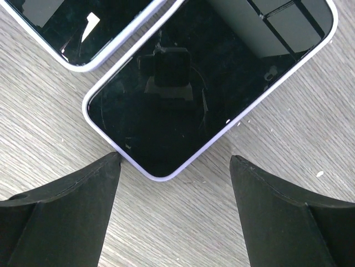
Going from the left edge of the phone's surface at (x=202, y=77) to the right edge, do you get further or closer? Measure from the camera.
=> further
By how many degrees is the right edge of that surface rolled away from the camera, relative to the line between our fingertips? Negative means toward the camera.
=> 5
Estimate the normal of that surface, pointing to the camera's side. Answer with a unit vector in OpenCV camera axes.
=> x=0.08, y=0.30, z=-0.95
